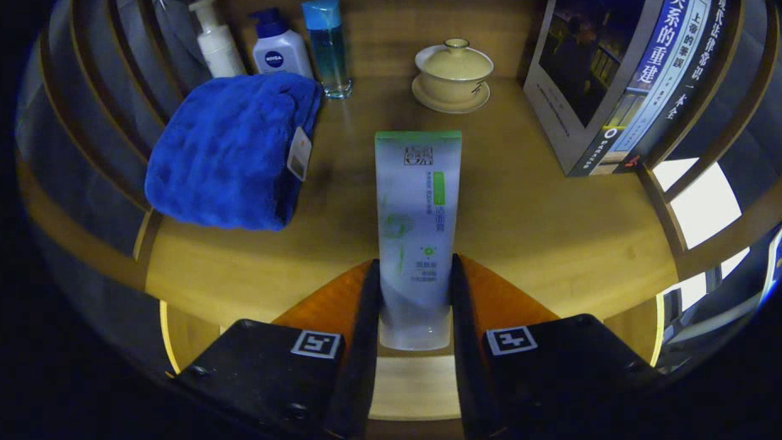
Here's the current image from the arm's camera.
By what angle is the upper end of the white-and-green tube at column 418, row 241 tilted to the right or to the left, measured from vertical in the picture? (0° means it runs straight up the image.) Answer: Right by 2°.
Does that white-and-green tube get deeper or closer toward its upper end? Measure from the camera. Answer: Closer.
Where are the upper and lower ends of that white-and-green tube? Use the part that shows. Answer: column 422, row 130 and column 413, row 351
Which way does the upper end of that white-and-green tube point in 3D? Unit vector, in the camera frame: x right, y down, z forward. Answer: [0.03, -0.99, -0.17]
